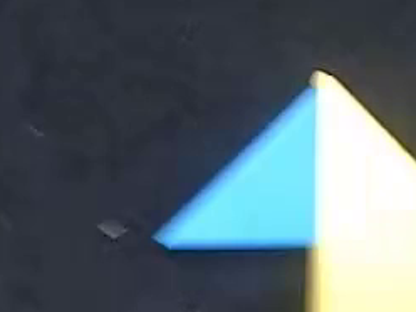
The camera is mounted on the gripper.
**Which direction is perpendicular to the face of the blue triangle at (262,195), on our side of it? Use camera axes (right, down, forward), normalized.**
[0.02, -0.14, -0.99]

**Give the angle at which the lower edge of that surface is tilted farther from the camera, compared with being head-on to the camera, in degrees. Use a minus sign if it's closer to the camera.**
-5

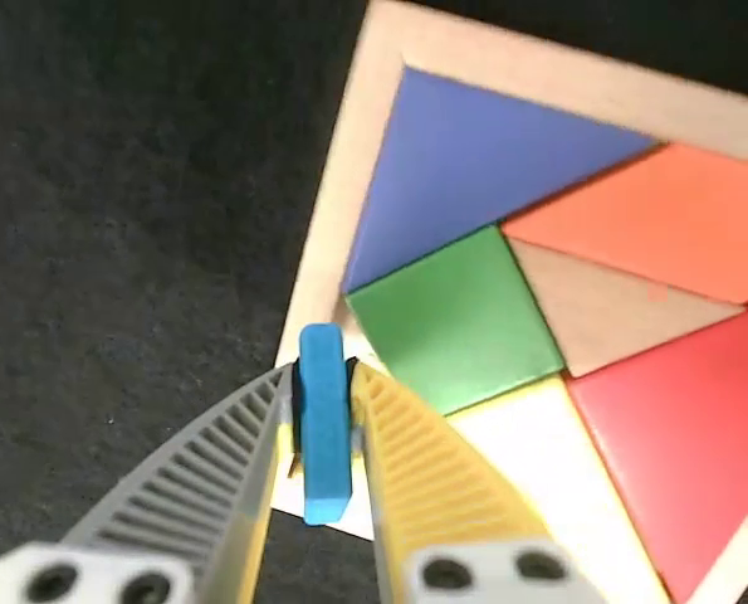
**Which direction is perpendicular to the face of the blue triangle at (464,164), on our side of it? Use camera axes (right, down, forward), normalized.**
[-0.06, 0.38, -0.92]

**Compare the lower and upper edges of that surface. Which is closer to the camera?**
upper

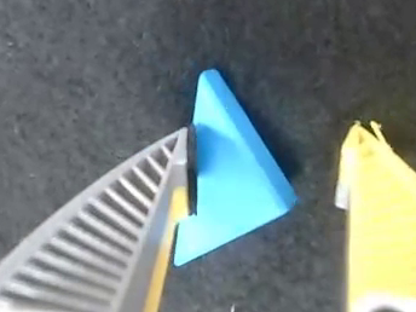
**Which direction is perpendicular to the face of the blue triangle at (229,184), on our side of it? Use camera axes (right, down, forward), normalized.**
[-0.40, 0.37, -0.84]

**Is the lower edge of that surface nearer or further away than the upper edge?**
further away

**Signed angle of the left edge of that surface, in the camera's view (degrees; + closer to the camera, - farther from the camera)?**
-23

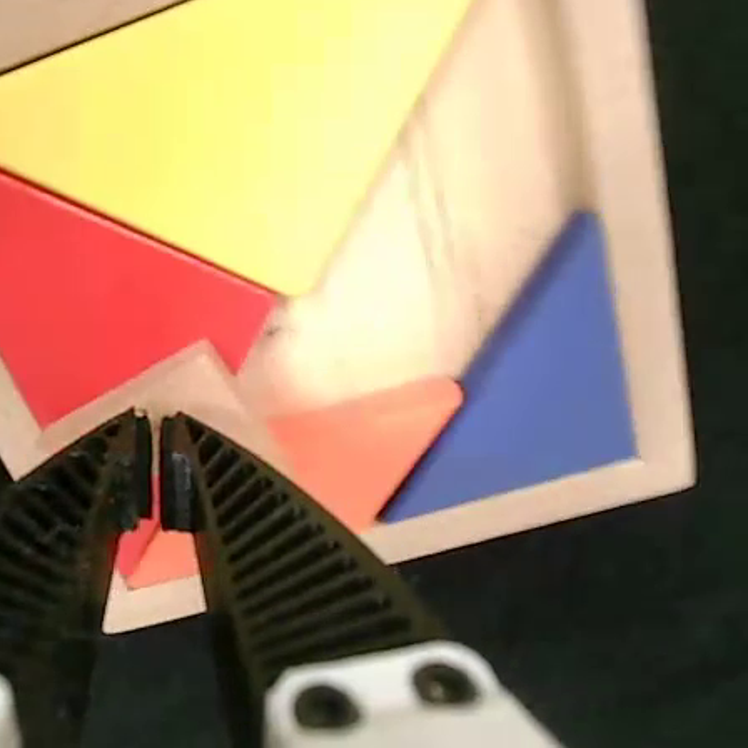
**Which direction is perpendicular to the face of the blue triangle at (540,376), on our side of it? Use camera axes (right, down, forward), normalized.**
[0.22, 0.38, -0.90]

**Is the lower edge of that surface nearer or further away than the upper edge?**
further away

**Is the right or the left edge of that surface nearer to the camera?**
left

